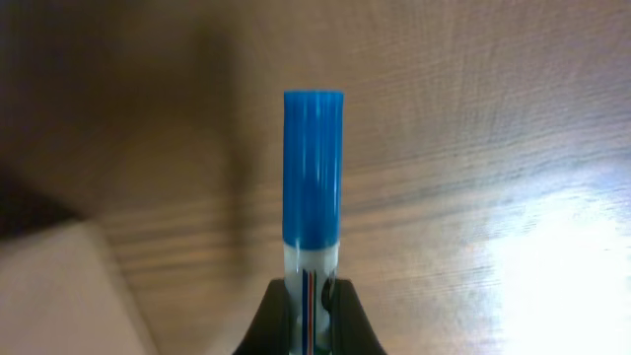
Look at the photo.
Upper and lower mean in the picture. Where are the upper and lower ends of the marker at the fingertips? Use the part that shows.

317,90 and 307,354

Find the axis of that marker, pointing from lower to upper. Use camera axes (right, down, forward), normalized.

[0.04, -1.00, -0.06]

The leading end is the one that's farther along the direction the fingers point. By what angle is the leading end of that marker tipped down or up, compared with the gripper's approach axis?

up by 69 degrees

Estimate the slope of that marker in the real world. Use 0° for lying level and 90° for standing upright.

12 degrees

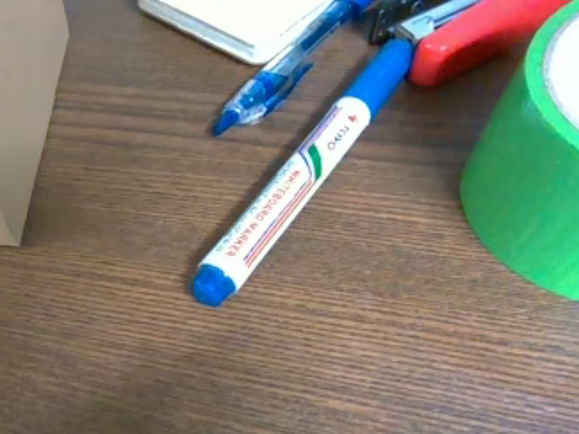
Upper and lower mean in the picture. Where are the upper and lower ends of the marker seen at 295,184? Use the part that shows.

410,42 and 201,302

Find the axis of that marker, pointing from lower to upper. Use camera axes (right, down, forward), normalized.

[0.49, -0.65, 0.58]

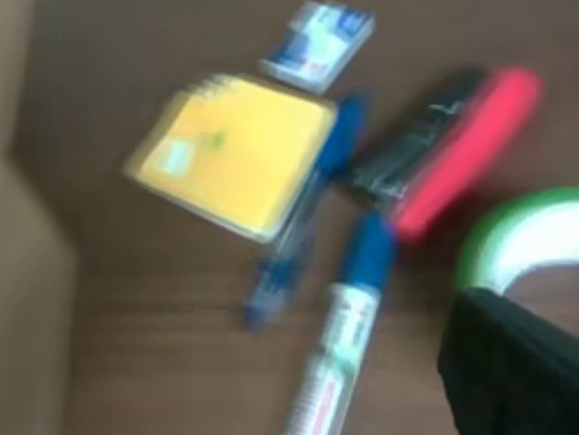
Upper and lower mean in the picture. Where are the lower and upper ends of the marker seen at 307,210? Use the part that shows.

253,328 and 360,94

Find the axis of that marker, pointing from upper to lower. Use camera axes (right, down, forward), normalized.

[-0.41, 0.85, -0.34]

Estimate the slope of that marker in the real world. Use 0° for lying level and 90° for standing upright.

2 degrees

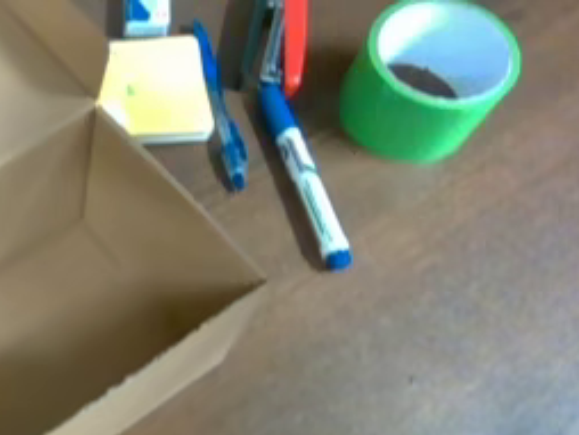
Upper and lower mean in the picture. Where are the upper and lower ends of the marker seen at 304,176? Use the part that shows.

263,83 and 344,268

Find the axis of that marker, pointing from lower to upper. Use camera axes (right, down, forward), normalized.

[-0.36, -0.81, 0.46]

